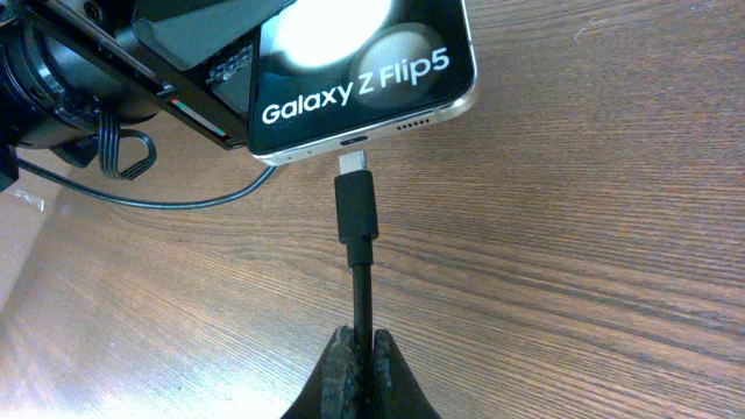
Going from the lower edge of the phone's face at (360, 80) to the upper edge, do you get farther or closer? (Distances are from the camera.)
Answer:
Farther.
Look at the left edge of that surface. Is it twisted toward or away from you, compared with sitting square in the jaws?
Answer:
Away.
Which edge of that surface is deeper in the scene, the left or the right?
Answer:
Left.
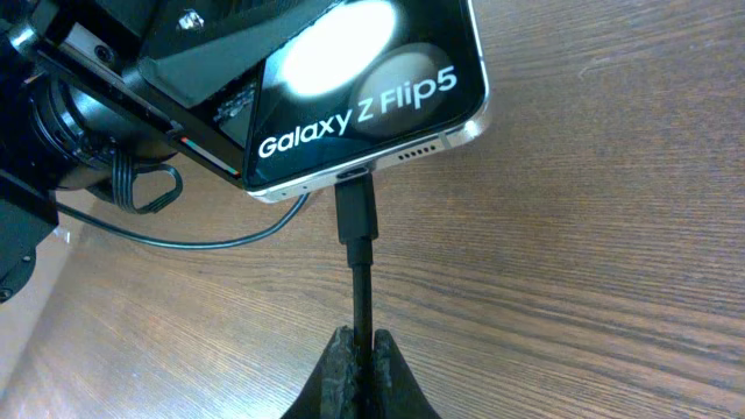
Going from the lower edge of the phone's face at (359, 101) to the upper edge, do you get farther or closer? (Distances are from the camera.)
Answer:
Farther.
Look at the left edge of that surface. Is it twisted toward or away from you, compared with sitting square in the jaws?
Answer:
Away.
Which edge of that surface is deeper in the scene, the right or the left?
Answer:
Left.
